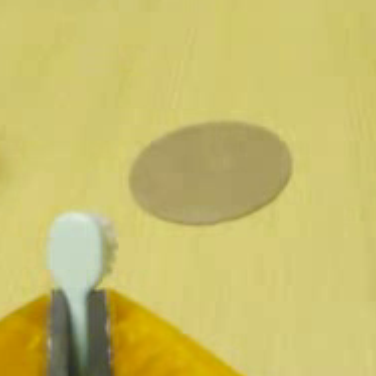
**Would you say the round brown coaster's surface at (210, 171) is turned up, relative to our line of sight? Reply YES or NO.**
YES

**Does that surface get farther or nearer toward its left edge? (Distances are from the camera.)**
farther

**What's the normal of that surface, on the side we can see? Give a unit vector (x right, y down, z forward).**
[-0.13, -0.71, -0.69]

